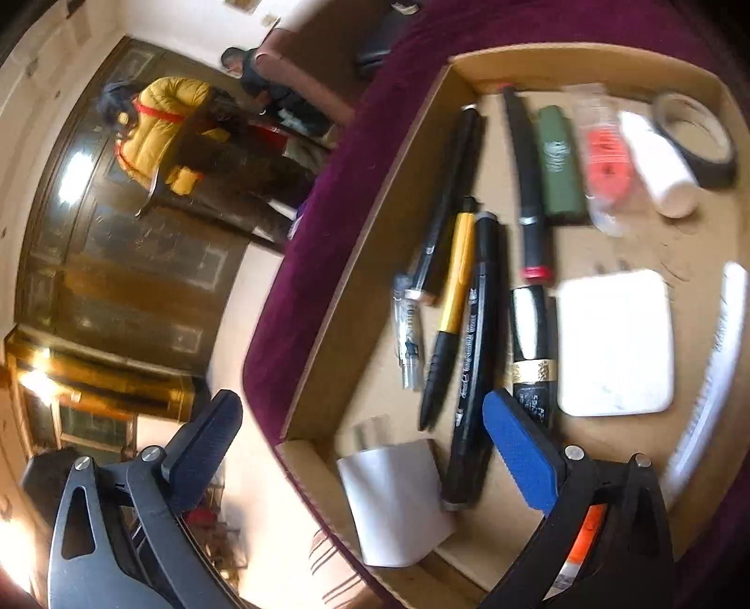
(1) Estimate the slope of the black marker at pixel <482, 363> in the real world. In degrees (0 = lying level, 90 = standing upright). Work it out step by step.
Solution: Ends: upper <489, 212>; lower <451, 510>
Axis, lower to upper (right, down, forward): (0.17, -0.96, 0.23)
Up: (-0.68, -0.25, -0.69)
Result: 2 degrees
